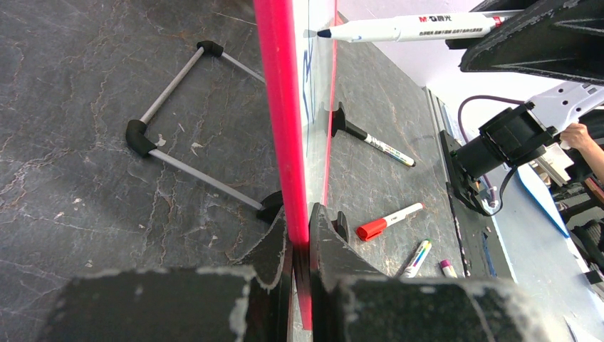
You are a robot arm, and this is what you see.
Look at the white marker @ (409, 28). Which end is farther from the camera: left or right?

the right end

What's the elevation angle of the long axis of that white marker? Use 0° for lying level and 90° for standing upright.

34 degrees

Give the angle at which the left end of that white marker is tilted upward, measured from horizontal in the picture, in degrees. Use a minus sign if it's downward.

-4

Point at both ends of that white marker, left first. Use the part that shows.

(317, 34) and (518, 21)

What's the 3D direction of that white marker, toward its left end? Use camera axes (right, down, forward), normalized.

x=-0.98, y=0.14, z=-0.14

